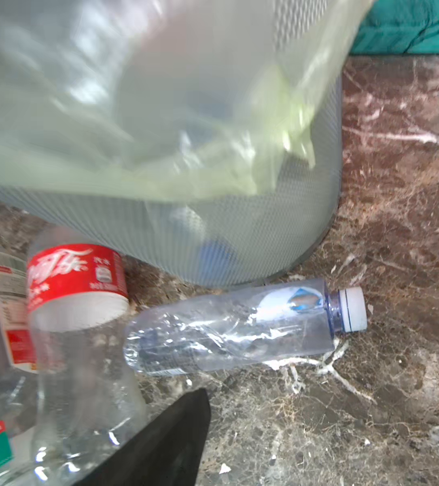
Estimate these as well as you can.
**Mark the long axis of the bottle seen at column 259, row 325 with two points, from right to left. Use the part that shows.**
column 364, row 303 and column 123, row 353

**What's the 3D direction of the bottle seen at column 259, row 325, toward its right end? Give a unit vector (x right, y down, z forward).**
x=0.91, y=-0.19, z=-0.37

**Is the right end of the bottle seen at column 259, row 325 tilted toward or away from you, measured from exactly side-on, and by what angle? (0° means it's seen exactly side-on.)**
19 deg toward me

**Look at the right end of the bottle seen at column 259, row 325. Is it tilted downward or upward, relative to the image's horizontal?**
upward

